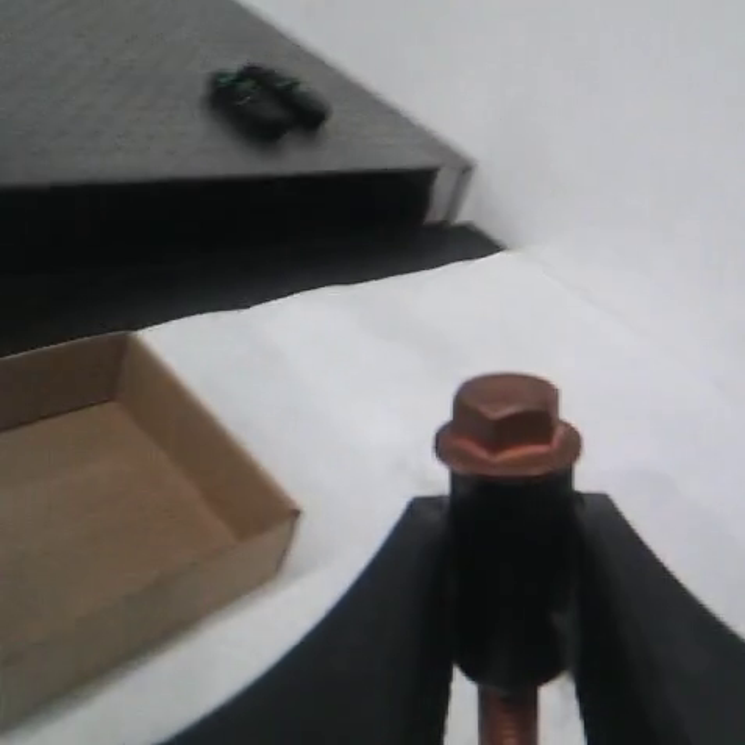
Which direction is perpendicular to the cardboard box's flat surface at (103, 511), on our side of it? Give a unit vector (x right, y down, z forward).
[0.27, -0.73, -0.63]
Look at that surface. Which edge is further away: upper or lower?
The upper edge.
